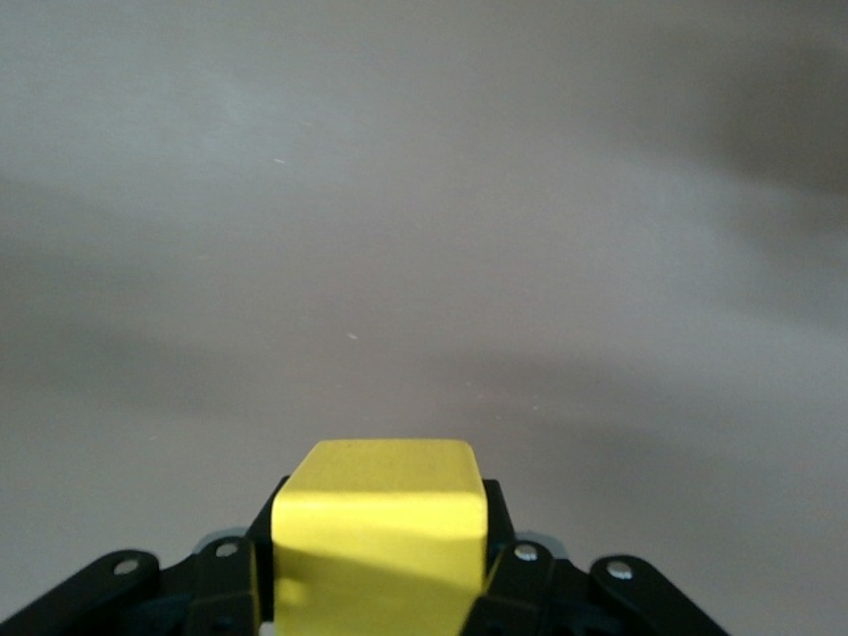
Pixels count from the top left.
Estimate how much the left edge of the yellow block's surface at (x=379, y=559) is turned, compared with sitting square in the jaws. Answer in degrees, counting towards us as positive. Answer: -2
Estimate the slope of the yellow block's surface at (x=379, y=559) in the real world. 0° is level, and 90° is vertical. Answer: 7°
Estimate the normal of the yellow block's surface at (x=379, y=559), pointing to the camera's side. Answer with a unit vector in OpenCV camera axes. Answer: (-0.03, 0.06, -1.00)
